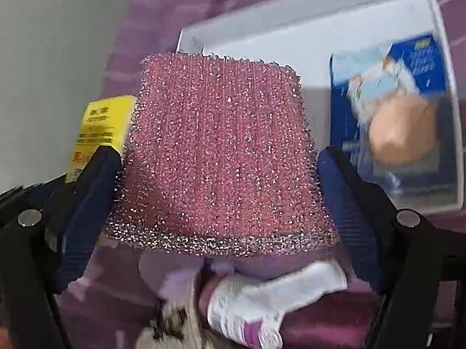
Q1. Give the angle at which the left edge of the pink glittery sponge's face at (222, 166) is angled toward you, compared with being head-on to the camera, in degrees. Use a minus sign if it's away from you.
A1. 6

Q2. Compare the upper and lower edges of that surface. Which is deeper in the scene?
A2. The upper edge

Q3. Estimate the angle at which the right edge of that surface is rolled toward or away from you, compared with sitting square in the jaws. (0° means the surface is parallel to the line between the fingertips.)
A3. 4° away from me

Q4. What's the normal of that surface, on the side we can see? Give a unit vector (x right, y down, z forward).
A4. (0.11, -0.47, -0.87)

